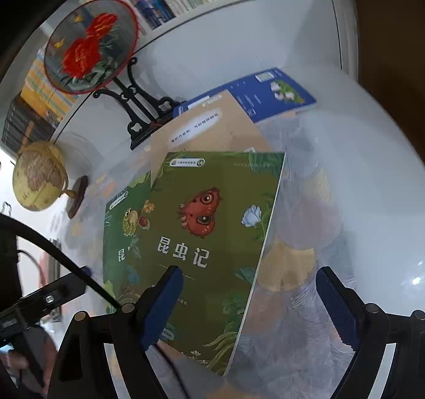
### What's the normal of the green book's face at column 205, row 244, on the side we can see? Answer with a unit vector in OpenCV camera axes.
x=-0.45, y=-0.42, z=-0.79

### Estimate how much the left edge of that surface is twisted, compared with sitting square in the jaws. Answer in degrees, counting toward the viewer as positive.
-17

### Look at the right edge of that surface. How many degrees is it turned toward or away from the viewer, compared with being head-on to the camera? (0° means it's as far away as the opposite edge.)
30 degrees toward the viewer

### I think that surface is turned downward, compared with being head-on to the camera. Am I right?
no

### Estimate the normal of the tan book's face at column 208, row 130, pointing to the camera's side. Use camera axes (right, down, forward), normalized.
x=-0.45, y=-0.43, z=-0.78

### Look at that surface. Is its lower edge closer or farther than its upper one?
closer

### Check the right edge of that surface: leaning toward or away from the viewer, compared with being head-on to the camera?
toward the viewer

